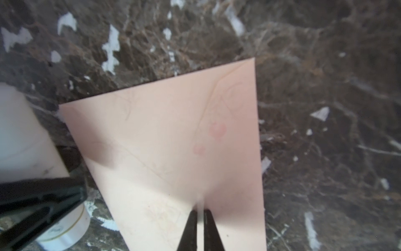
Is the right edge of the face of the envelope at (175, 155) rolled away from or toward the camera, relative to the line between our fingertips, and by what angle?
toward the camera by 9 degrees
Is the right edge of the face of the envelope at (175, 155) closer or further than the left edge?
closer
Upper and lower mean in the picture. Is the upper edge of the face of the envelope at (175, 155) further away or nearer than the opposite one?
nearer
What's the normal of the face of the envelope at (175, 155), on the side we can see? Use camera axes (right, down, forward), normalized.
x=-0.13, y=0.34, z=-0.93
